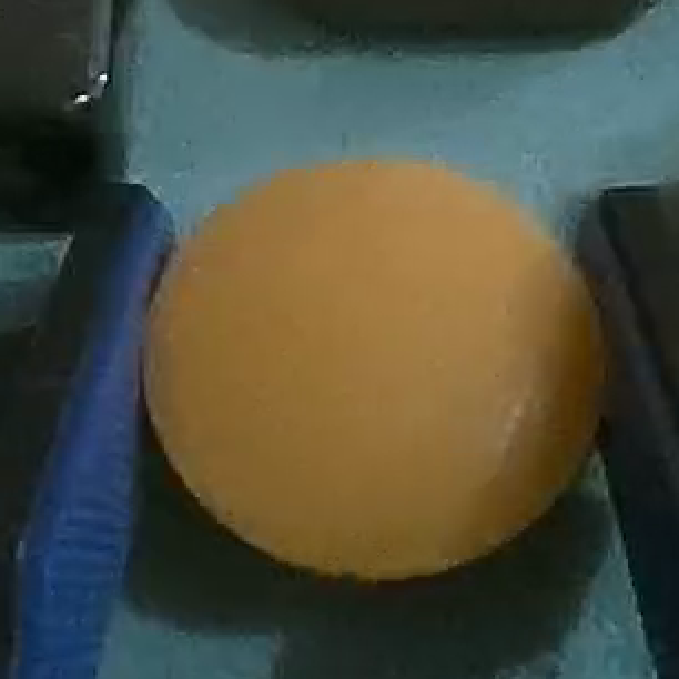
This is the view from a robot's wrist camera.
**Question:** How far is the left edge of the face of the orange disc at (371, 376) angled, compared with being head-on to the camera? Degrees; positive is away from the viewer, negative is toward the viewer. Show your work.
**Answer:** Normal (right, down, forward): (0.01, -0.28, -0.96)
Result: -2

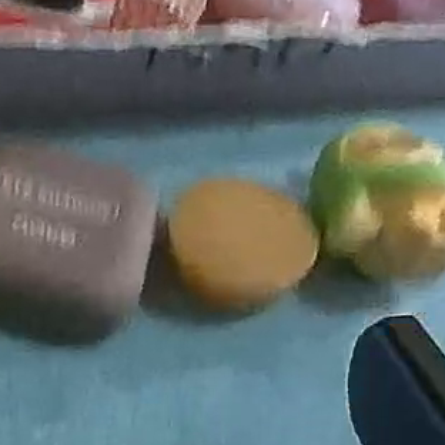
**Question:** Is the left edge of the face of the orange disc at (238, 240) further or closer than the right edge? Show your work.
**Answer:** Normal (right, down, forward): (0.26, -0.65, -0.72)
Result: Closer.

